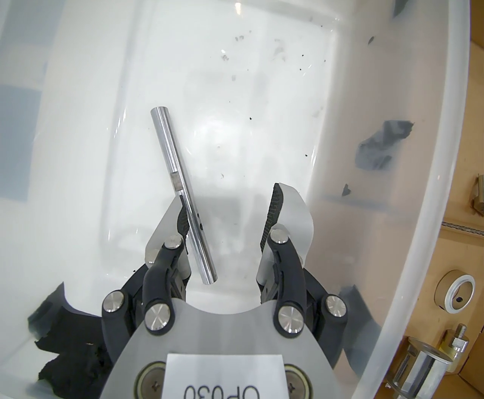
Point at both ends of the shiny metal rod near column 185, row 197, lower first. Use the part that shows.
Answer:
column 212, row 283 and column 157, row 107
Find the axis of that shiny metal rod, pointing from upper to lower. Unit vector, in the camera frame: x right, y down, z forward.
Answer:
[0.26, 0.95, 0.16]
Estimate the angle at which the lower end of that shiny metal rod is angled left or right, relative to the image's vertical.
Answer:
17° right
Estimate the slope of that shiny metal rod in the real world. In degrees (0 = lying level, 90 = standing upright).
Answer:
1°
